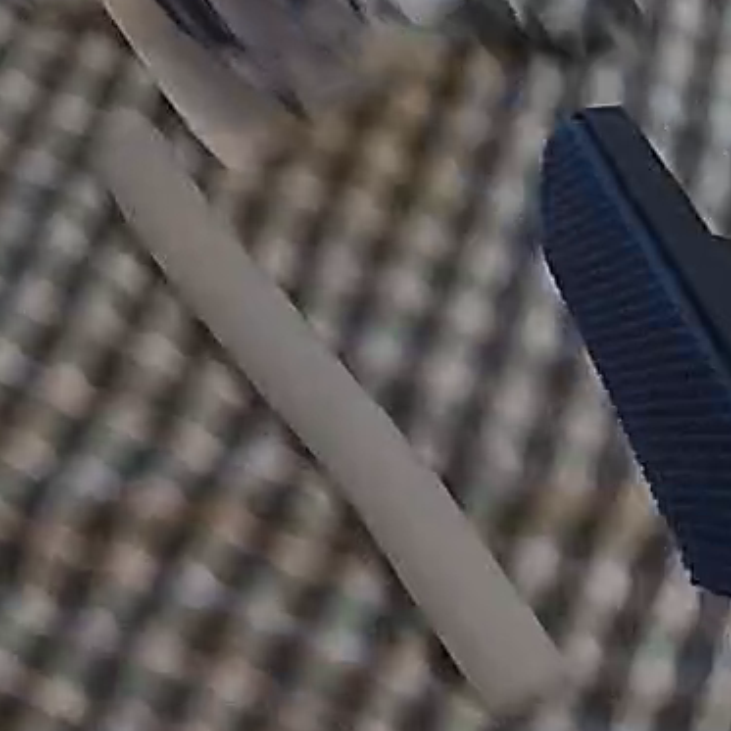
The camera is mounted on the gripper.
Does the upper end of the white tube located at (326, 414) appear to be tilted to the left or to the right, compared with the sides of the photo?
Left
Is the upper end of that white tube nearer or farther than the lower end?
Farther
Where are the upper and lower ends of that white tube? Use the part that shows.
(106, 121) and (557, 691)
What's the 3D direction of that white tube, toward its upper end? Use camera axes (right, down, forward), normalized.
(-0.60, -0.75, 0.27)
